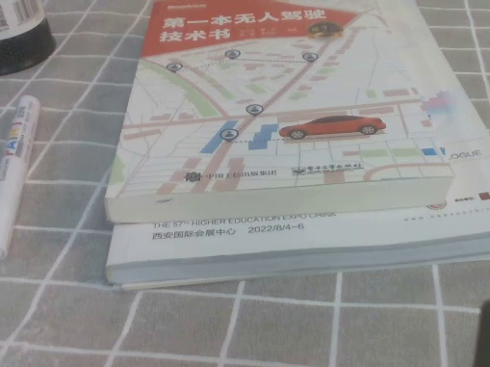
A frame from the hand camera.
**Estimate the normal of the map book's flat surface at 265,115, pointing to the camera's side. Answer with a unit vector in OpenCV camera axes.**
(-0.08, -0.78, -0.62)

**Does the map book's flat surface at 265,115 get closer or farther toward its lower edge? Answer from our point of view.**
Closer

